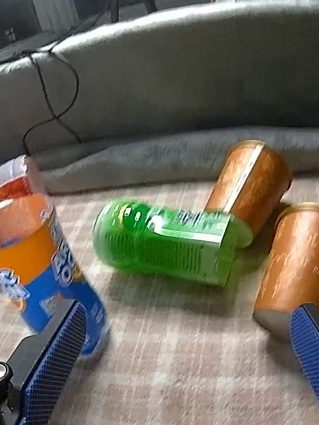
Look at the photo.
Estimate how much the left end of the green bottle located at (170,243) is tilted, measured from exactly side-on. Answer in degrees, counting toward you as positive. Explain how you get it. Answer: Ends: left (93,229); right (248,256)
Axis, right to left (right, down, forward): x=-0.92, y=-0.13, z=0.38
Result: -21
